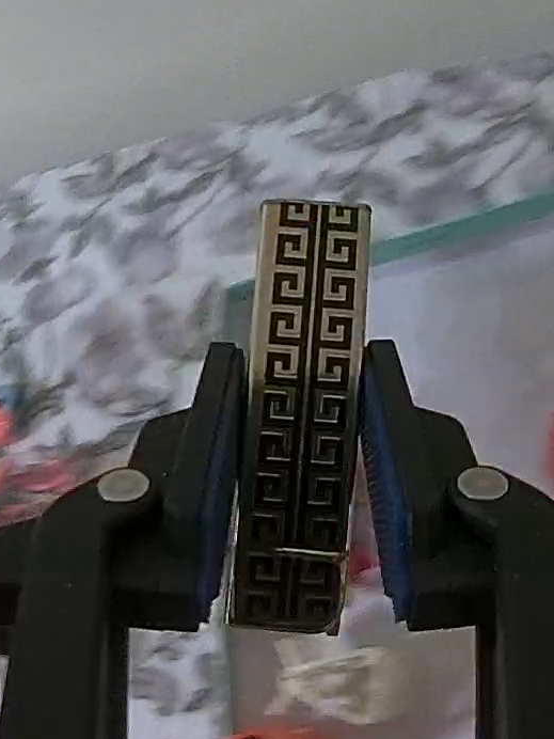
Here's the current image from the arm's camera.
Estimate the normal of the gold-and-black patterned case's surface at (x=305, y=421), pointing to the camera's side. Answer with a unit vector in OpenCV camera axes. [-0.06, -0.09, -0.99]
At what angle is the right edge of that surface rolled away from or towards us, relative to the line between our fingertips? 2° towards us.
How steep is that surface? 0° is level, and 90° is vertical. 29°.
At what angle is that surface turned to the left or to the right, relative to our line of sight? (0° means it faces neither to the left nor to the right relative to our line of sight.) 1° to the left.
